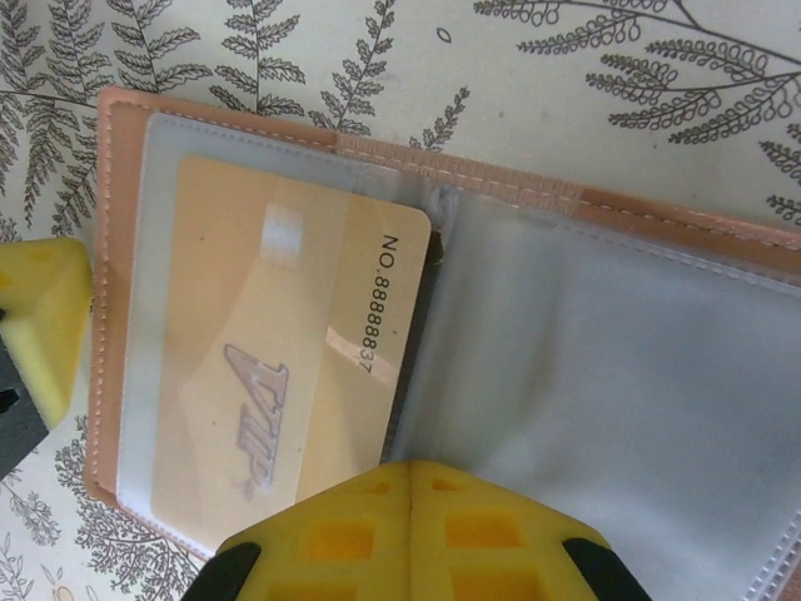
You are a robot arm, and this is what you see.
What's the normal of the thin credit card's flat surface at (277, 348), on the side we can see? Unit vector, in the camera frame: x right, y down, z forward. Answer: (-0.40, 0.15, -0.91)
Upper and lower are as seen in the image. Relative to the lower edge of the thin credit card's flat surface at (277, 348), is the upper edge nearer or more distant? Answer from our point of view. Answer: nearer
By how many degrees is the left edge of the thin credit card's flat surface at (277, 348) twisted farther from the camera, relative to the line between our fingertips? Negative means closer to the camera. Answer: 23
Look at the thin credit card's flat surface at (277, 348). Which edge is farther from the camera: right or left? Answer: left
